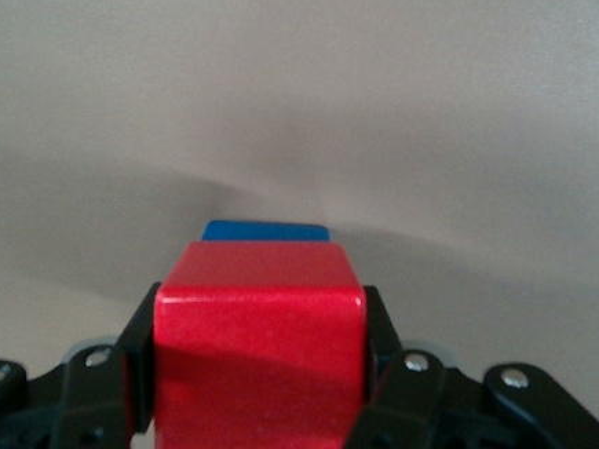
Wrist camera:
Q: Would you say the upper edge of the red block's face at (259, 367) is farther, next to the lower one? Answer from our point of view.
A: no
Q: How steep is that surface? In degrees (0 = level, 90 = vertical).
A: 7 deg
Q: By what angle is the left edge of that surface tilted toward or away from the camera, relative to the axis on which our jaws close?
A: 3 deg toward
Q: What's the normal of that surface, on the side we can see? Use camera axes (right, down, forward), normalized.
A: [0.06, 0.25, -0.97]
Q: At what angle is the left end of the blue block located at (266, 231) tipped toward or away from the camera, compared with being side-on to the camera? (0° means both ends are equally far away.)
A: 5 deg toward
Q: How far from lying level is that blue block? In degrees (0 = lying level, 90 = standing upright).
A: 6 deg
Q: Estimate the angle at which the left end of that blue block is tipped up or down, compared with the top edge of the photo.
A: 2 deg up
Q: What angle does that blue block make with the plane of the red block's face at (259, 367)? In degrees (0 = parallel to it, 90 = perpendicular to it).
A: 4 deg
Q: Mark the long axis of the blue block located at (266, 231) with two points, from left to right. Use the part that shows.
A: (202, 229) and (329, 233)
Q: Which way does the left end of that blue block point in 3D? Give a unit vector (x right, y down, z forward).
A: [-0.99, -0.03, -0.14]
